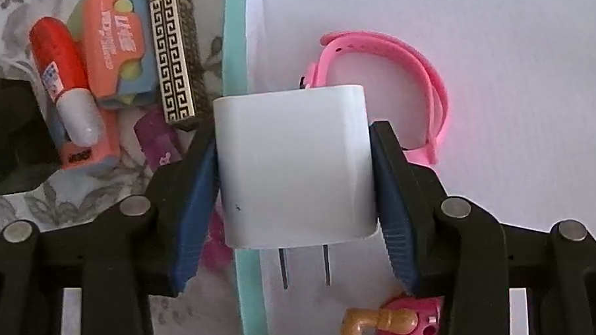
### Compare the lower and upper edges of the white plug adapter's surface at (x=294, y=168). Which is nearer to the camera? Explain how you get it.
Normal (right, down, forward): [-0.05, 0.21, -0.98]
Result: the upper edge

